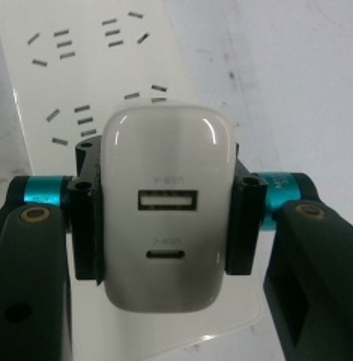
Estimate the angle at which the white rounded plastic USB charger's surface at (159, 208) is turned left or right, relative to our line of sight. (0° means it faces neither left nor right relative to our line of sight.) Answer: 4° right.
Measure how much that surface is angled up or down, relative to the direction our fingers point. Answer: 7° up.
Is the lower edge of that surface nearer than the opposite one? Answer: No.
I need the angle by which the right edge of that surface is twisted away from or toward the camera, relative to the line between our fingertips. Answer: 2° toward.
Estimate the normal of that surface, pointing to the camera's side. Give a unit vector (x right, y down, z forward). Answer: [0.11, 0.19, -0.98]
